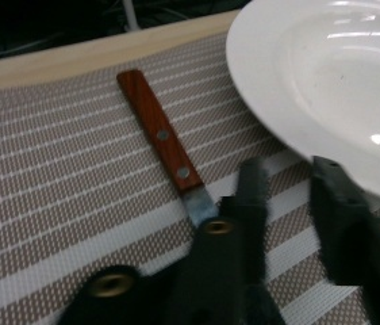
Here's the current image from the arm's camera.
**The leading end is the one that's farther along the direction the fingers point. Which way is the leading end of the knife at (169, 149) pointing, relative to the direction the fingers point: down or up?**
up

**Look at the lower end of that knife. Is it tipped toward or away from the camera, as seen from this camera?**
toward

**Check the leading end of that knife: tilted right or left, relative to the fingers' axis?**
left

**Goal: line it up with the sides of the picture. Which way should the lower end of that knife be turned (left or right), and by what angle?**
turn it 28 degrees left

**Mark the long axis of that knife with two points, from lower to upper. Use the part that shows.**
(208, 221) and (127, 70)

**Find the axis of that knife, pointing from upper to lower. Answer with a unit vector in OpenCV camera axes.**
[0.41, 0.74, -0.54]

